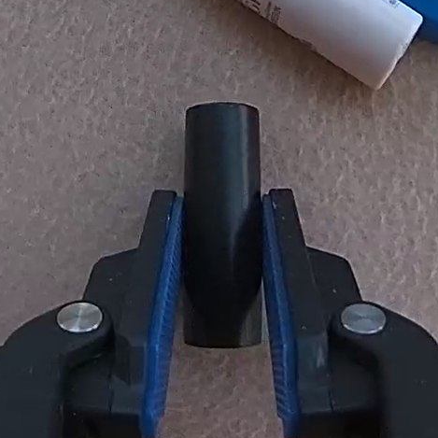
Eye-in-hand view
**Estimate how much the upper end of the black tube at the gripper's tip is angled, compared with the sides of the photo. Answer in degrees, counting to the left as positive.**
1

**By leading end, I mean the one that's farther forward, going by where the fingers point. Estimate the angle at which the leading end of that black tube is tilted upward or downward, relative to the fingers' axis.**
60 degrees upward.

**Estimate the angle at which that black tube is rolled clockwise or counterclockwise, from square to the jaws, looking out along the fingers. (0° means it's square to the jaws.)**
1 degree counterclockwise.

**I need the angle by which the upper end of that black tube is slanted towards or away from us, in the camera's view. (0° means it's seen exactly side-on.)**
1 degree towards us.

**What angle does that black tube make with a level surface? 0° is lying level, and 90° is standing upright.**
4 degrees.

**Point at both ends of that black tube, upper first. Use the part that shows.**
x=222, y=102 and x=224, y=348

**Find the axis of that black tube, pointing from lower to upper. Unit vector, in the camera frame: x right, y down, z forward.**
x=-0.01, y=-1.00, z=0.00

